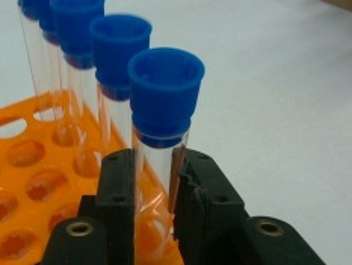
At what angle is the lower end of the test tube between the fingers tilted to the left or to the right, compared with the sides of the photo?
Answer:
Left by 5 degrees.
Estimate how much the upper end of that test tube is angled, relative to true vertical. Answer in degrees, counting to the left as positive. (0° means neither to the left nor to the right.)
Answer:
1
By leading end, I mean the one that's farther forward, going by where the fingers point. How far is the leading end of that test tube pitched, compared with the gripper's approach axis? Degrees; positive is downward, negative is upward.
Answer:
64
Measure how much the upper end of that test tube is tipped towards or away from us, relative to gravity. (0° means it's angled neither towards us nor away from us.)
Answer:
Away by 7 degrees.
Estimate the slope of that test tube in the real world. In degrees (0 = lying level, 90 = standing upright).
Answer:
83 degrees.
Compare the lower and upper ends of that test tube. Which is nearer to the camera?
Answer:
Upper.
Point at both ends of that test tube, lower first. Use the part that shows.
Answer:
(149, 259) and (168, 48)
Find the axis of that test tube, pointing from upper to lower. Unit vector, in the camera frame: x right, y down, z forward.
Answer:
(-0.10, 0.80, 0.60)
